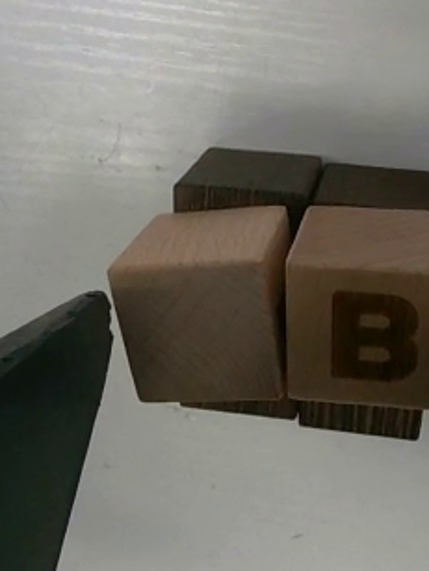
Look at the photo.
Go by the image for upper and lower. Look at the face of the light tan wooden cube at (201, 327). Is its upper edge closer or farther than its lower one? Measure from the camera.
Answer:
Closer.
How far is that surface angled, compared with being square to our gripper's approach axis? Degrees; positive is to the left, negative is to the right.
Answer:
7
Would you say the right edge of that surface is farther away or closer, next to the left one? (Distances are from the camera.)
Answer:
Closer.
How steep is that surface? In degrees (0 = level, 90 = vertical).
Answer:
4°.
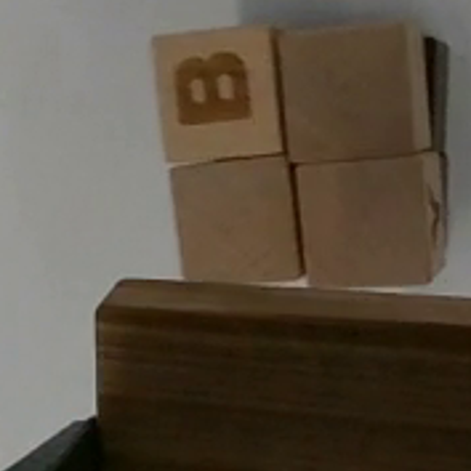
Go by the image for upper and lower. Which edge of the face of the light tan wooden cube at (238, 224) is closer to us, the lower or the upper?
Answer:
Upper.
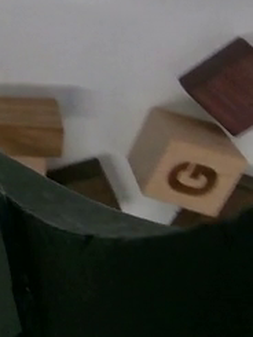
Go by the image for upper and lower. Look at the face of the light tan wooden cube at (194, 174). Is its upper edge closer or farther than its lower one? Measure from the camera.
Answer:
Closer.
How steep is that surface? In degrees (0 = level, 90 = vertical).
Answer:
1°.
